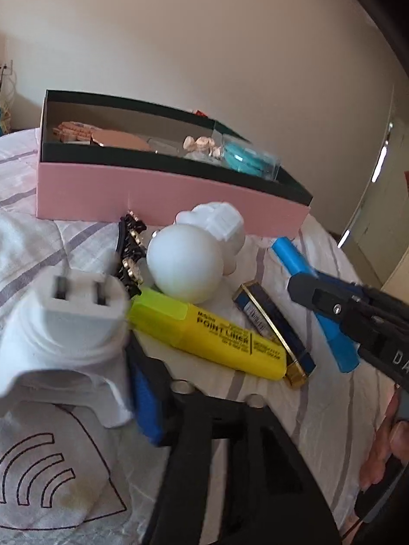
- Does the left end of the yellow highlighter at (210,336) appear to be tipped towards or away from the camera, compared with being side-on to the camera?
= towards
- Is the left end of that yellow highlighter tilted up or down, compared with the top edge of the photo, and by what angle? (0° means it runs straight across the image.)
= 22° up
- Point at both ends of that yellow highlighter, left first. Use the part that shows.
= (131,303) and (287,368)
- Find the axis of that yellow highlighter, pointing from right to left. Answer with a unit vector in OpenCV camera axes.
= (-0.89, -0.37, -0.26)
